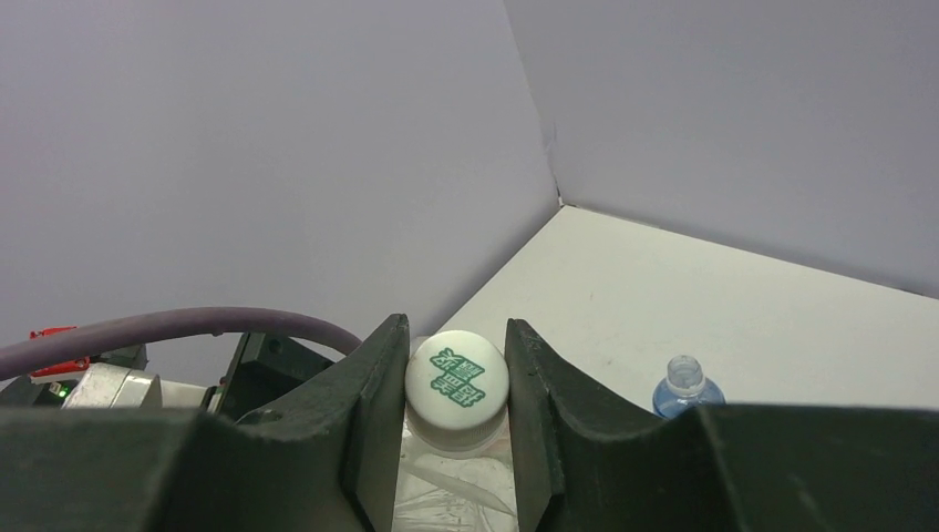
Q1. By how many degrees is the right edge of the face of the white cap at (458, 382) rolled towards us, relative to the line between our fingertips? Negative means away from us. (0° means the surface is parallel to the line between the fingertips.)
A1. 1

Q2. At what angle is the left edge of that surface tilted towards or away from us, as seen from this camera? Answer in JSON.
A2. {"direction": "away", "degrees": 2}

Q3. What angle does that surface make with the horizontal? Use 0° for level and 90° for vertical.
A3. 21 deg

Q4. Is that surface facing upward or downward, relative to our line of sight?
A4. up

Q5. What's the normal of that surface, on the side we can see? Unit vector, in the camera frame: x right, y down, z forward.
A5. [-0.01, -0.63, -0.78]

